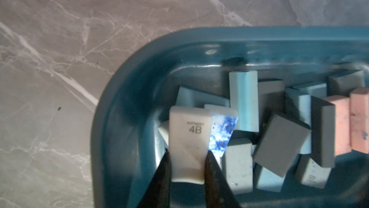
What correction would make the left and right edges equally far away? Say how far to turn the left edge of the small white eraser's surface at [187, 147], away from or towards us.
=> Turn it towards us by 3°
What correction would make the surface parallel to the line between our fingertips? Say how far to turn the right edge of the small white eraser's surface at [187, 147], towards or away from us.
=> Turn it away from us by 2°
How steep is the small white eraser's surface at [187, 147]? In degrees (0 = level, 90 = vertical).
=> 7°
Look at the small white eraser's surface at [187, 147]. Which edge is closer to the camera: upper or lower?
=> The upper edge
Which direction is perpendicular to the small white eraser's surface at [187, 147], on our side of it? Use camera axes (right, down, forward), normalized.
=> (-0.06, 0.36, -0.93)
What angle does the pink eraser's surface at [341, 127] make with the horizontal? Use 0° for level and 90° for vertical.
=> 1°
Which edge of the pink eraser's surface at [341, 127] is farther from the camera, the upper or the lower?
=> The lower edge
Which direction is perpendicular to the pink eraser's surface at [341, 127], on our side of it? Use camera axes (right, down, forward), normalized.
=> (0.01, 0.30, -0.96)
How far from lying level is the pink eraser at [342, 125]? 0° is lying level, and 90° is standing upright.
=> 0°
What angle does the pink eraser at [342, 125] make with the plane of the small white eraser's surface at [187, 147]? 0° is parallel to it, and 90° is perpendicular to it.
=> 3°
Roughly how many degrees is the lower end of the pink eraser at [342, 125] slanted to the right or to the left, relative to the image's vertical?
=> To the right by 1°
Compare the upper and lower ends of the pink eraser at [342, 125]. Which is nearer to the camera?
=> The upper end
